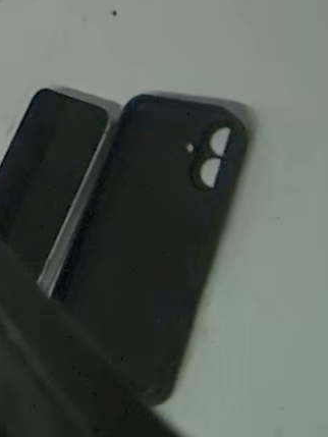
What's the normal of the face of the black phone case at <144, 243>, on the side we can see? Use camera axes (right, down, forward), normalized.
x=-0.55, y=-0.42, z=-0.72
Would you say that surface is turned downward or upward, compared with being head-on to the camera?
Up.
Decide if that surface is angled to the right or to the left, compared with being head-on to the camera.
Left.
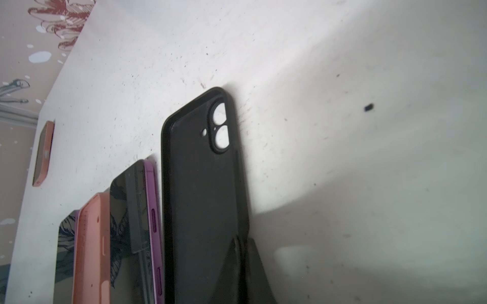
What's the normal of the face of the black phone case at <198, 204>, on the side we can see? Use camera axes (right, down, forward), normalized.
x=-0.55, y=-0.14, z=-0.82
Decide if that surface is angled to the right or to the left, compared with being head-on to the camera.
Left.
